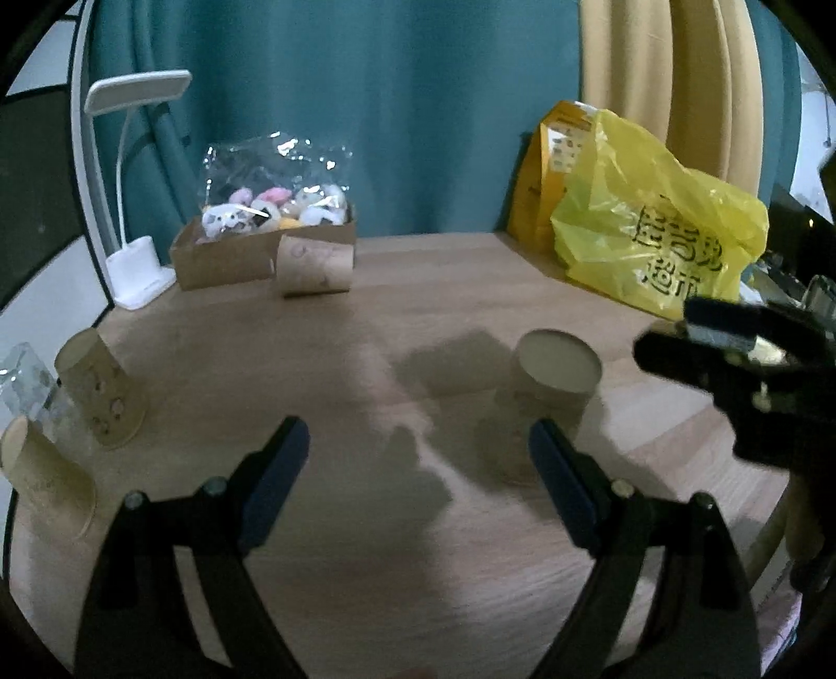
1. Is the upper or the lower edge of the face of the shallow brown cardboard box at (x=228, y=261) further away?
lower
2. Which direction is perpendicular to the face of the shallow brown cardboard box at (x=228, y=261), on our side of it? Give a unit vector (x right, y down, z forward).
x=0.23, y=0.70, z=-0.68
